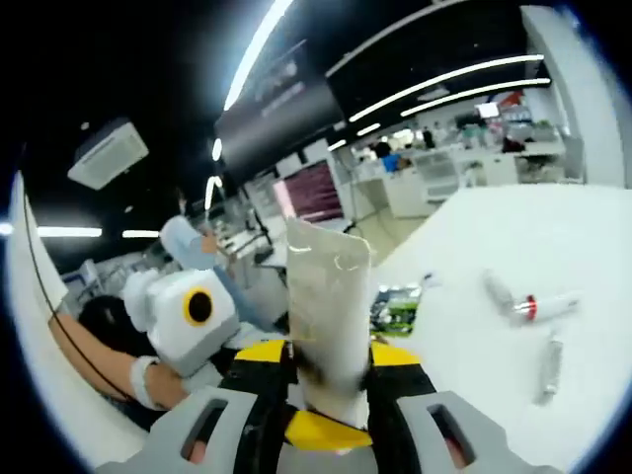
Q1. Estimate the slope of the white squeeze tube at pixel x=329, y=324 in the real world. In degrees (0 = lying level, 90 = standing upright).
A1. 65 degrees

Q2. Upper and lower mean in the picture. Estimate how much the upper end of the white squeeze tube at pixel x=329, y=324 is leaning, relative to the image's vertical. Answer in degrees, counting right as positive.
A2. -5

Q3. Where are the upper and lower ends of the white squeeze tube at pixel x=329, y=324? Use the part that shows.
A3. x=320, y=216 and x=339, y=430

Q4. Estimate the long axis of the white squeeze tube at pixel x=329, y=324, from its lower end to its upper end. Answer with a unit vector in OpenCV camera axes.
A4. x=-0.08, y=-1.00, z=0.03

